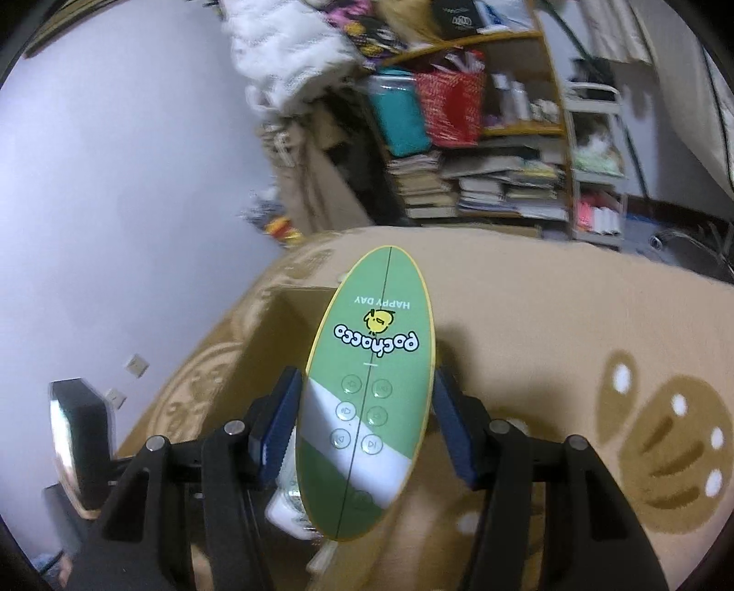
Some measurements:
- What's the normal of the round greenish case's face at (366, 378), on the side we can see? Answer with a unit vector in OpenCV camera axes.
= [-0.08, -0.53, -0.85]
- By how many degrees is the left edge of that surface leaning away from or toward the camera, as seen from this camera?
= 5° away.
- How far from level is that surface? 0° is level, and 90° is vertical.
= 23°.
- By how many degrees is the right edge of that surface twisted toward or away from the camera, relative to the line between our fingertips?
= 5° toward.
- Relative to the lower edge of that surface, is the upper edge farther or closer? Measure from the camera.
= Farther.
